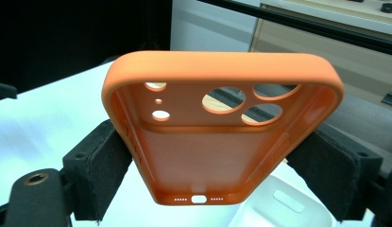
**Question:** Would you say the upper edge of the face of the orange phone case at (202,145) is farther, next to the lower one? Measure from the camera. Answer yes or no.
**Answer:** No.

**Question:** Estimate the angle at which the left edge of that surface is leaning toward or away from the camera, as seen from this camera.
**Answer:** Toward by 4 degrees.

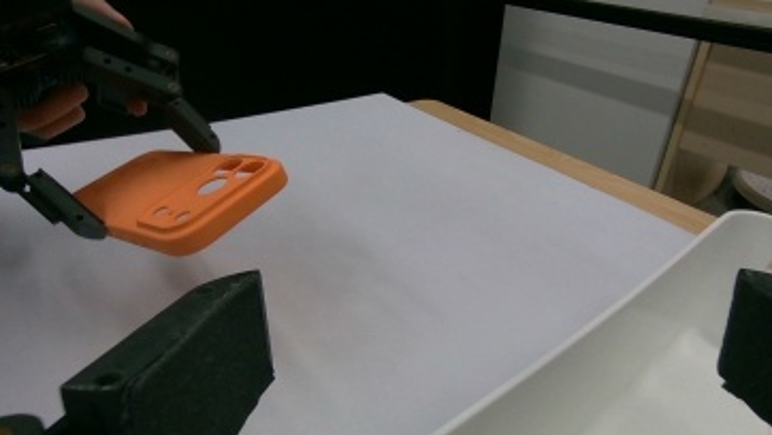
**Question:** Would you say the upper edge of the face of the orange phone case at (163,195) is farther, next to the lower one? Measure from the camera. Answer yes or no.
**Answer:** Yes.

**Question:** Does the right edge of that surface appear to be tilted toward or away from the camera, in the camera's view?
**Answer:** Toward.

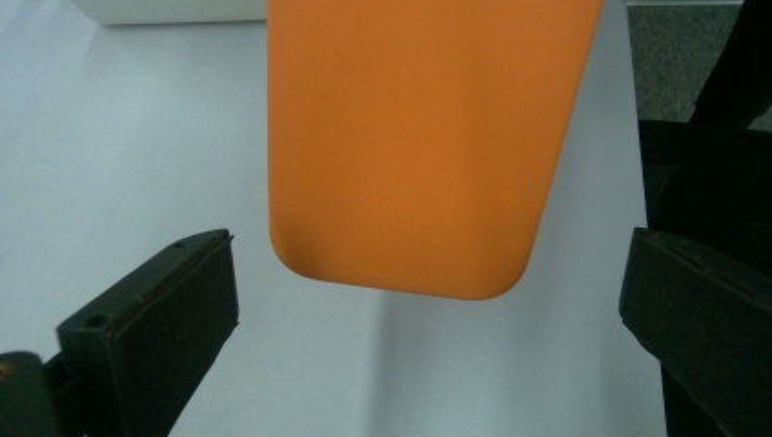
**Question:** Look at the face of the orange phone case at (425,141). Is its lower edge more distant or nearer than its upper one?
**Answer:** More distant.

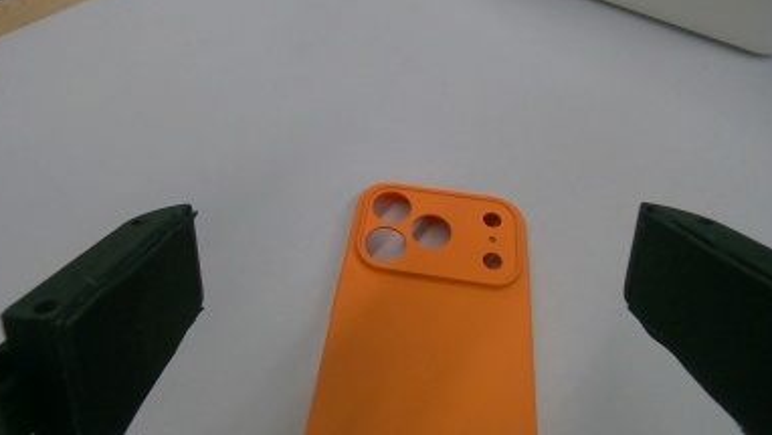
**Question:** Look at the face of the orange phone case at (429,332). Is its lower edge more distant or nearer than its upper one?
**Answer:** Nearer.

